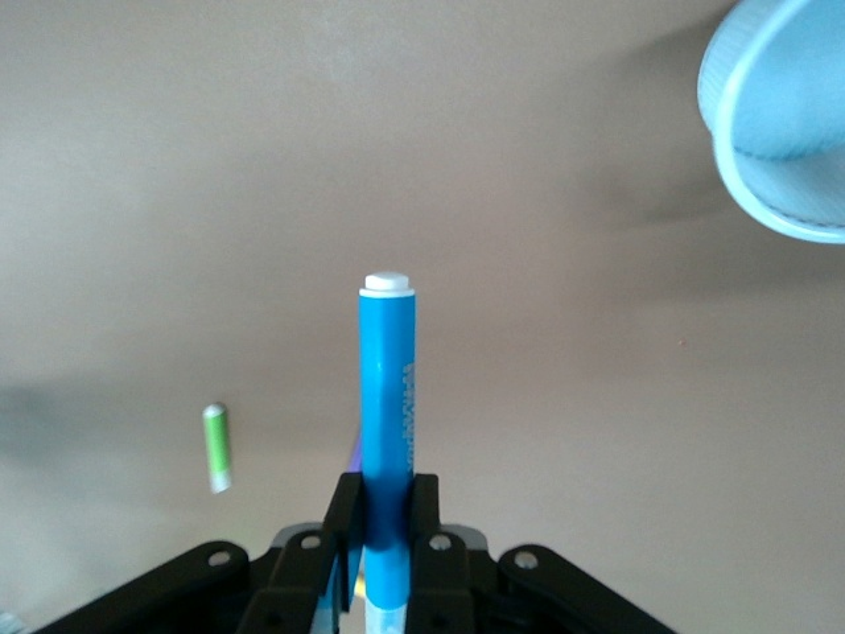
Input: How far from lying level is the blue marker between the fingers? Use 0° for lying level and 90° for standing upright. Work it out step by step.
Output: Ends: upper (389, 272); lower (384, 633)
Axis, lower to upper (right, down, forward): x=0.03, y=-0.98, z=-0.18
Up: x=-0.32, y=0.51, z=-0.80
Result: 21 degrees
